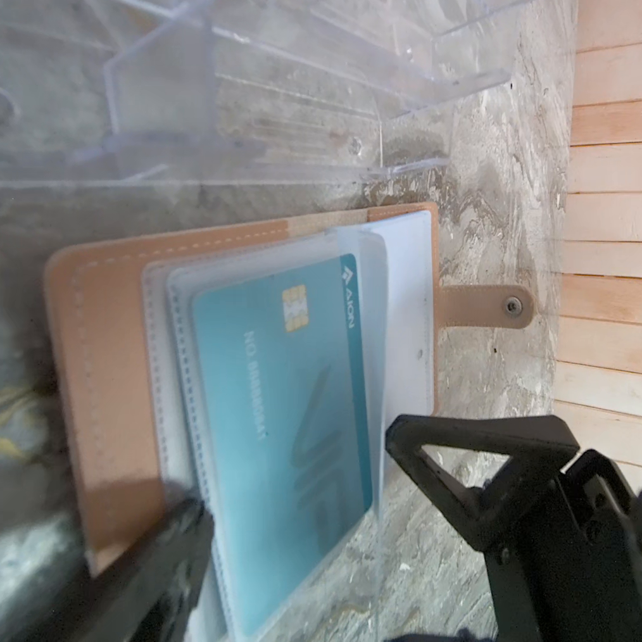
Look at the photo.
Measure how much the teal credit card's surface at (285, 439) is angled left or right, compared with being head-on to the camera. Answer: 49° right.
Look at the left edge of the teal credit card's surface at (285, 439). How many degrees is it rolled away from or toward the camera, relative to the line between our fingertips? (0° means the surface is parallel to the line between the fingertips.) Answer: 61° toward the camera.
